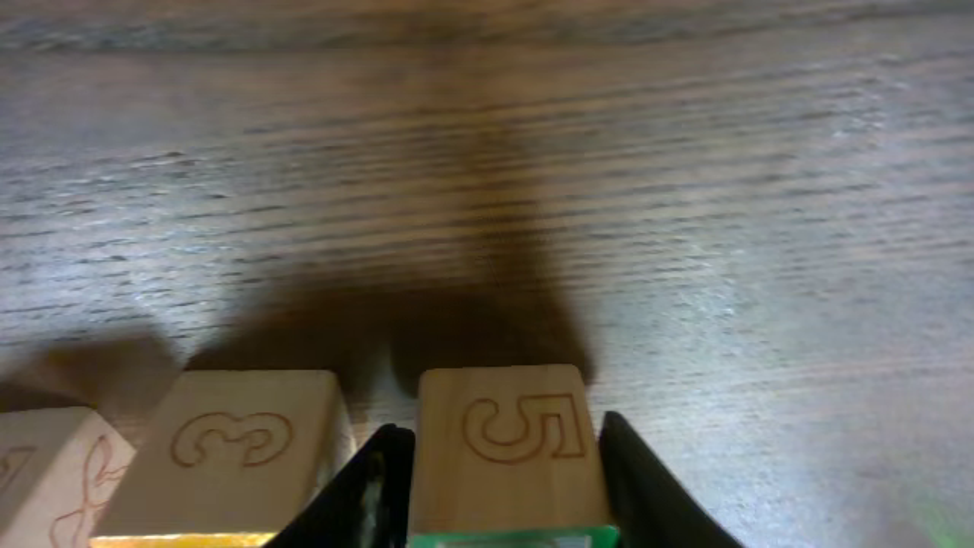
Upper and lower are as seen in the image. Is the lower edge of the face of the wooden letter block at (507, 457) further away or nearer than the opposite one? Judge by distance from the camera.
Nearer

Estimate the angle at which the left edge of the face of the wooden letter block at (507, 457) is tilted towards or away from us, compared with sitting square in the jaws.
0 degrees

